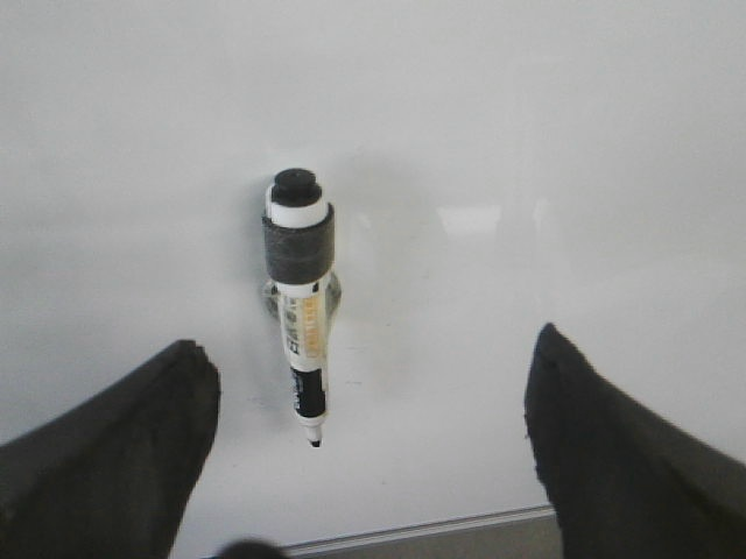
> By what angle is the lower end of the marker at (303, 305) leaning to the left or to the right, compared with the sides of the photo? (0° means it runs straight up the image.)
4° to the right.
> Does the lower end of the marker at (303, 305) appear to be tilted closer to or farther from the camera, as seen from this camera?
Farther from the camera.
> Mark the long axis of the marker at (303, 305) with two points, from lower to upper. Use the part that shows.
(314, 447) and (293, 169)
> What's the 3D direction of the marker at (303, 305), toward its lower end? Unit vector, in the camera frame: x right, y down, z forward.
(-0.02, 0.78, 0.62)
